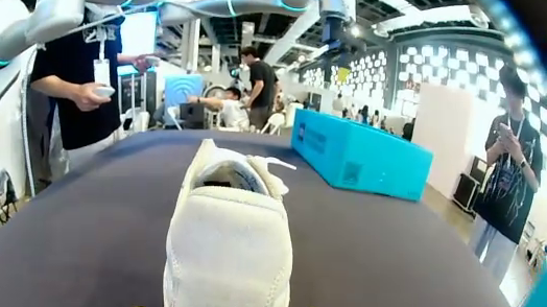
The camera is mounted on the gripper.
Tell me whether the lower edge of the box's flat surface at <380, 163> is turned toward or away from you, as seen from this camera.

Away from me.

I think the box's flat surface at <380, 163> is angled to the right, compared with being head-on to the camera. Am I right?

Yes.

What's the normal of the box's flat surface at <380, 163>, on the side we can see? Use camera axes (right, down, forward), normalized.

x=0.19, y=0.26, z=-0.95

